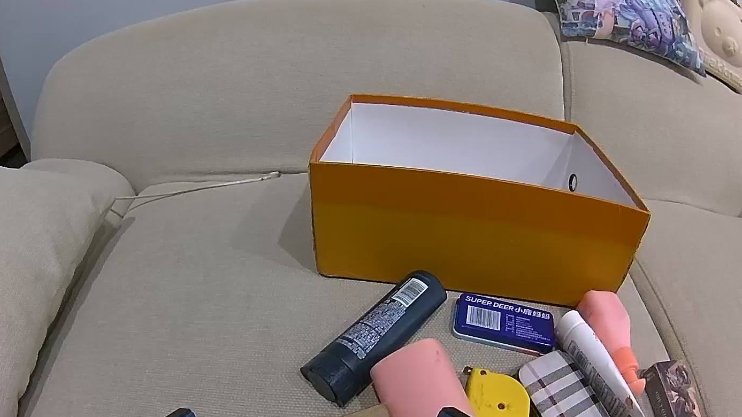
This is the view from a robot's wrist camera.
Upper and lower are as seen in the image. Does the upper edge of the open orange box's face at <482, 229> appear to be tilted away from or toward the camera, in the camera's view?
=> toward
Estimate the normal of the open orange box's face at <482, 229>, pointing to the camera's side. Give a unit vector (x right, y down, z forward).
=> (-0.12, 0.53, -0.84)
